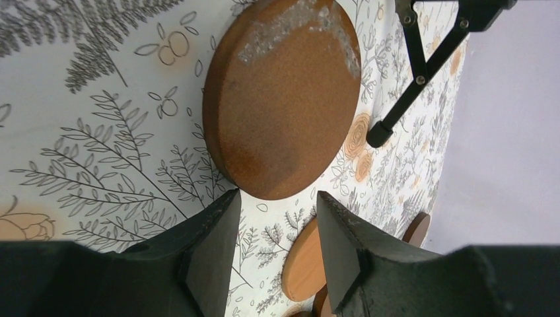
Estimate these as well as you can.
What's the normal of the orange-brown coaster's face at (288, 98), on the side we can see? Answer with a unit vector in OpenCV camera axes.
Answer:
x=0.69, y=0.34, z=-0.64
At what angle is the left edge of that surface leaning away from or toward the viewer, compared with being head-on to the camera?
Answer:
toward by 46 degrees
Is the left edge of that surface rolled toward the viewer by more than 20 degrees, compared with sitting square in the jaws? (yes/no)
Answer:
yes
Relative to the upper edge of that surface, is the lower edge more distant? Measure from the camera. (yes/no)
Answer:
yes
